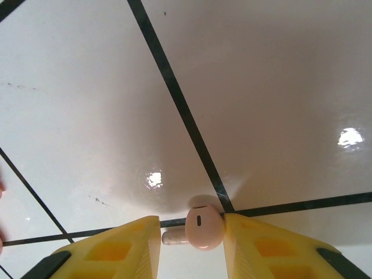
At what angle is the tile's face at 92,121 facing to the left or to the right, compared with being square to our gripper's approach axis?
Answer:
16° left
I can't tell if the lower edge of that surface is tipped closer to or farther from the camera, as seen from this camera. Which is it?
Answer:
farther
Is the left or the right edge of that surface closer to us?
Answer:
right
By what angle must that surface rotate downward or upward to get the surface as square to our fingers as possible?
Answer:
turn it 1° up
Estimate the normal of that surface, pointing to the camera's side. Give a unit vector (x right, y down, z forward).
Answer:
x=-0.27, y=0.44, z=-0.85
